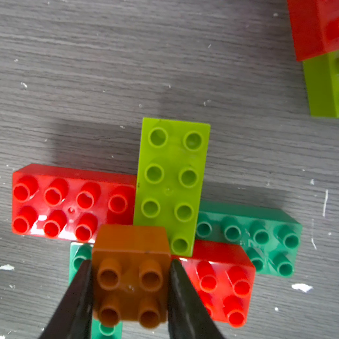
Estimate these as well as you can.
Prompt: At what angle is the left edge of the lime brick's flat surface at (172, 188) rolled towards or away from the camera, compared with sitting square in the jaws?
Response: 0 deg.

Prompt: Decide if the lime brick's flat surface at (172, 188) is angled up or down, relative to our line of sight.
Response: Down.

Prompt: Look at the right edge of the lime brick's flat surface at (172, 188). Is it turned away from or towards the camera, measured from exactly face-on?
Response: Away from the camera.

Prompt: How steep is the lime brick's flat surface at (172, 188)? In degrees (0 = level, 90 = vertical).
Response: 5 deg.

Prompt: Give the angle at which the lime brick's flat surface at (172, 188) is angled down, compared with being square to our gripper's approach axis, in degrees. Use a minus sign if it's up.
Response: -20

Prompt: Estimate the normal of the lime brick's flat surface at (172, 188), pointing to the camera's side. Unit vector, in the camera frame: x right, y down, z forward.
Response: [0.15, 0.21, -0.96]

